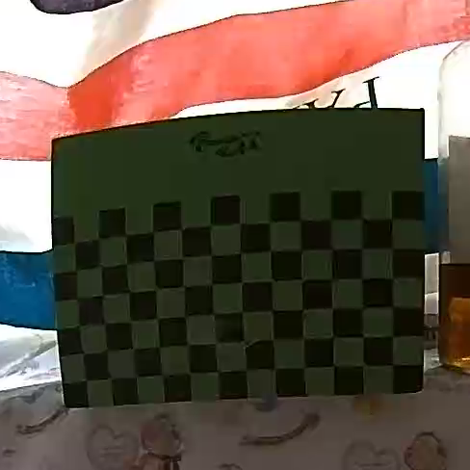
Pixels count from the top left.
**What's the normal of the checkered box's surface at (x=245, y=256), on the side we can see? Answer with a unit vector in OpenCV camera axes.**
[-0.15, -0.04, -0.99]

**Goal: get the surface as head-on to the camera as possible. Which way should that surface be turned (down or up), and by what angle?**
0 degrees

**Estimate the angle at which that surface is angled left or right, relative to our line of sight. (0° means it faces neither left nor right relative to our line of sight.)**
8 degrees left

